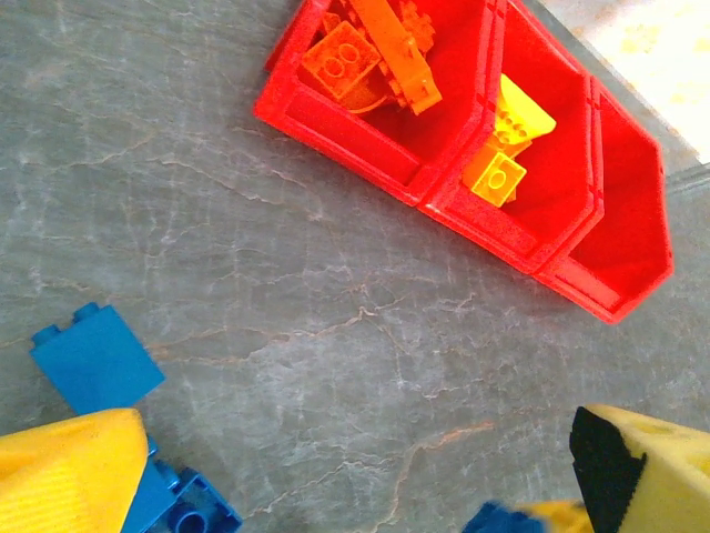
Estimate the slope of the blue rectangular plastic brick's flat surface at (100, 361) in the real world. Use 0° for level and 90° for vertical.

1 degree

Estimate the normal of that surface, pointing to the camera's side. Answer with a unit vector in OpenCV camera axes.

[0.54, -0.23, -0.81]

